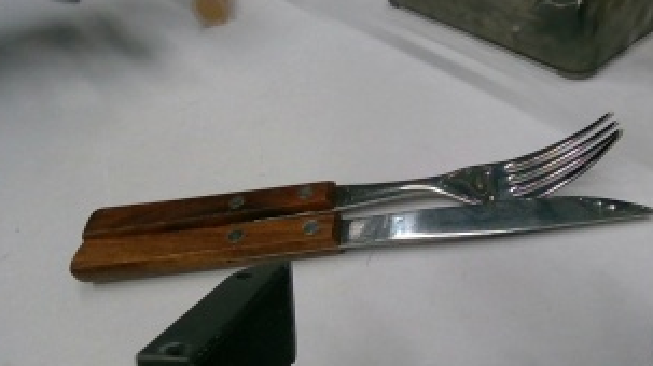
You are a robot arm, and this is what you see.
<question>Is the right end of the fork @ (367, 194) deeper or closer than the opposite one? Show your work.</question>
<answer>Ends: right (622, 167); left (80, 224)
Axis, left to right (right, down, forward): x=0.97, y=-0.12, z=-0.20
Result: closer</answer>
